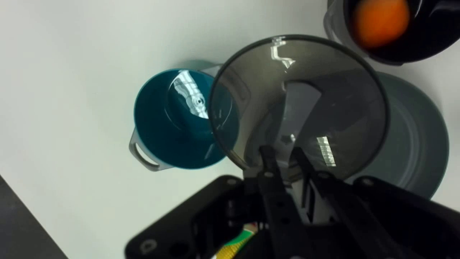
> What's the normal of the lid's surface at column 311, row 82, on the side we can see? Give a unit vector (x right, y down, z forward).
[-0.15, 0.28, -0.95]
